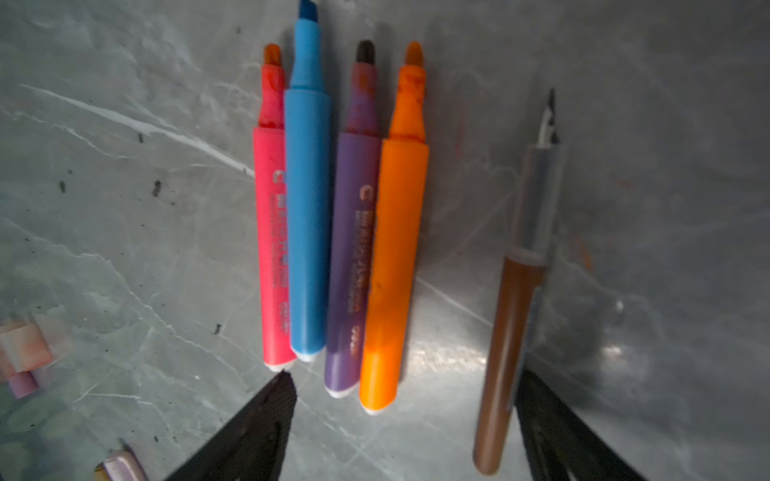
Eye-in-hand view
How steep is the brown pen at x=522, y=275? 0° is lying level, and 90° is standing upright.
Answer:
8°
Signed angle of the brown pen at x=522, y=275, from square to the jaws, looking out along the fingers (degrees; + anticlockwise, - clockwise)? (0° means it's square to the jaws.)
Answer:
-8
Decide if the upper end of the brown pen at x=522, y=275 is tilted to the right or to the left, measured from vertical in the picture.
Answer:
right
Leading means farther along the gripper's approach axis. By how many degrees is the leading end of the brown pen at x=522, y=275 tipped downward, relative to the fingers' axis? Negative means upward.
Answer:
-71
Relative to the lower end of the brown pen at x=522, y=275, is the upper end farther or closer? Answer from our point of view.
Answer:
closer
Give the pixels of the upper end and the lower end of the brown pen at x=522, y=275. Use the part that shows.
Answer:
x=558, y=88 and x=483, y=474
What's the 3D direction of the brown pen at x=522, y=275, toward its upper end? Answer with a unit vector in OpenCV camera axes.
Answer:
(0.13, -0.98, -0.17)
